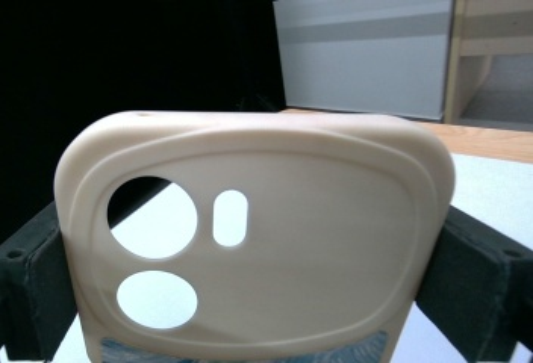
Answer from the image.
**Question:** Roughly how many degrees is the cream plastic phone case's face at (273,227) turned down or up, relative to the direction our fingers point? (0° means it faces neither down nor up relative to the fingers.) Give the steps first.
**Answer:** Normal (right, down, forward): [0.15, 0.37, -0.92]
Fingers: [-0.16, -0.31, 0.94]
Result: down by 3 degrees

